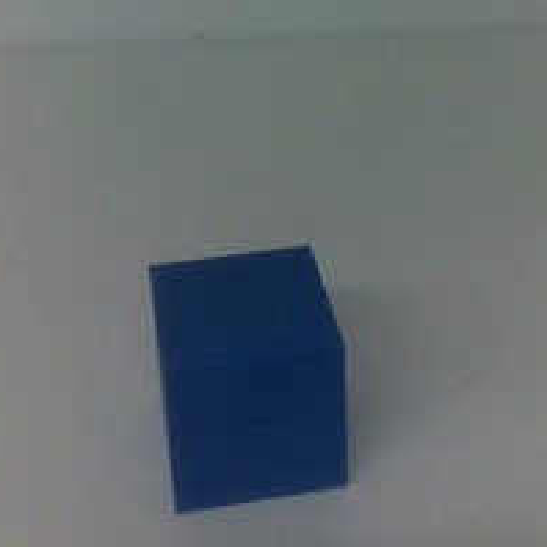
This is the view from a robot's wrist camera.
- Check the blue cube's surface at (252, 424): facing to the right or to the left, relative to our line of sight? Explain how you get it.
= Normal (right, down, forward): [0.20, 0.62, -0.76]
Result: to the right
